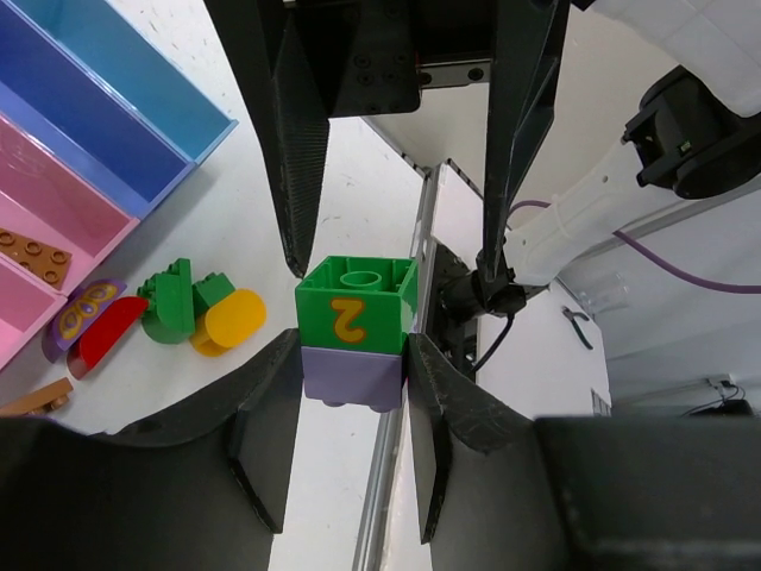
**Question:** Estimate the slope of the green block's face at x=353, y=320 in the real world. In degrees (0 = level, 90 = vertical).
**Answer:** 74°

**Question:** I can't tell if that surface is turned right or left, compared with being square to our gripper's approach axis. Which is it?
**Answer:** left

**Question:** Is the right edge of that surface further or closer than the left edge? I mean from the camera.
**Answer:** closer

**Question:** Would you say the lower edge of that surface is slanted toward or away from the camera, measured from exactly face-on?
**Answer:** away

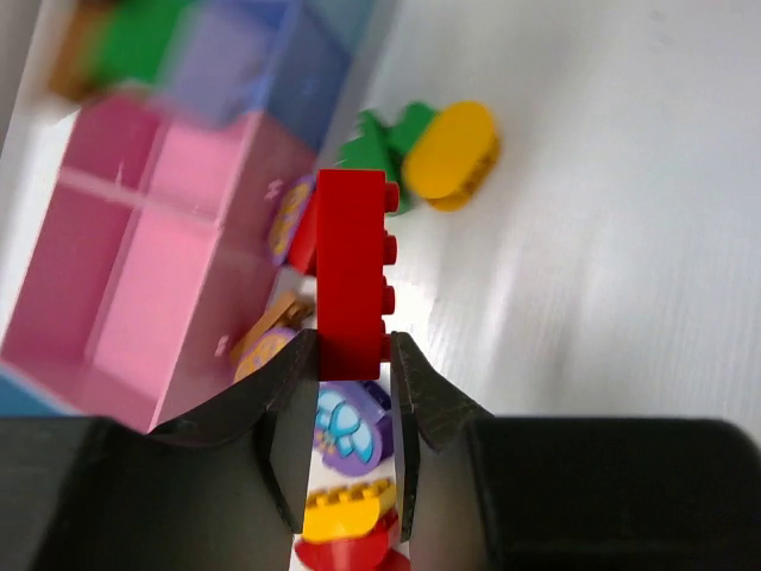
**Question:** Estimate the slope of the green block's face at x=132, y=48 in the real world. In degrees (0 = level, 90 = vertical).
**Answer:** 52°

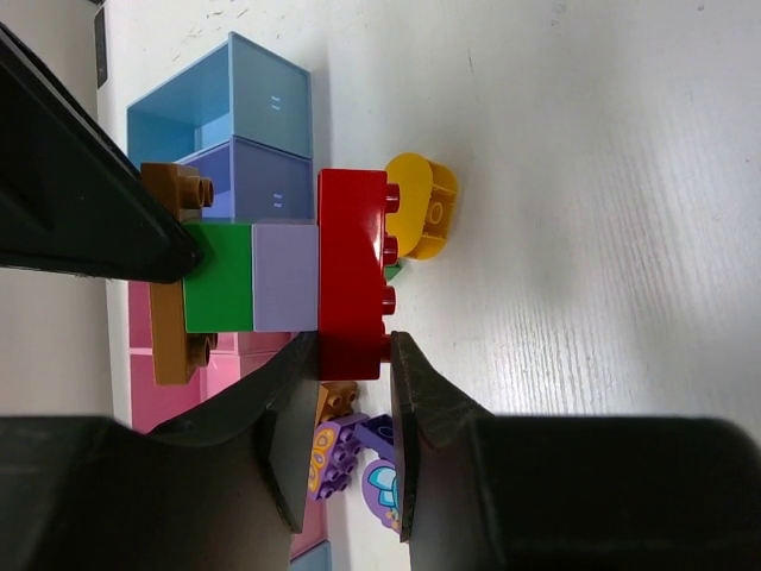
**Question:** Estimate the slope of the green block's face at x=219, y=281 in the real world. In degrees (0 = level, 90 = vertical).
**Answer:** 48°

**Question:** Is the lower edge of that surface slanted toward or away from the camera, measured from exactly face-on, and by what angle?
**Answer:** away by 10°

